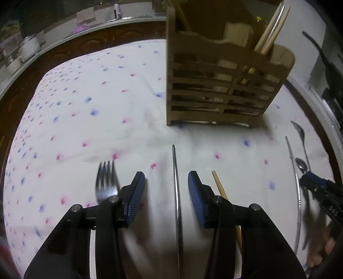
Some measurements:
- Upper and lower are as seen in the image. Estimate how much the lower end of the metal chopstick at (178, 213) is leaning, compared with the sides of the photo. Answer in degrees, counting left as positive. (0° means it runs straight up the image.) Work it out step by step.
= Ends: lower (181, 278); upper (173, 144)
Result: -3
